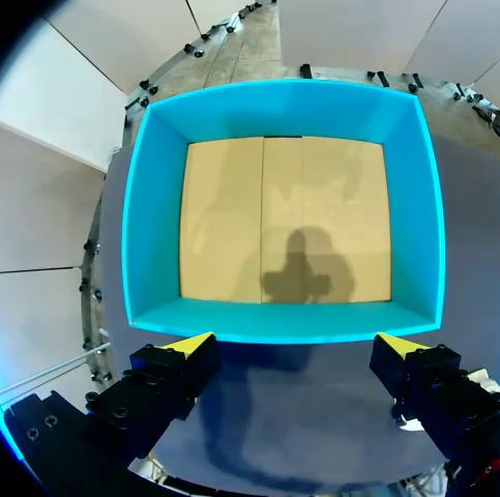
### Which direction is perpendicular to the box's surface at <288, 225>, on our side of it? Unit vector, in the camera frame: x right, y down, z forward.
[-0.19, -0.03, -0.98]

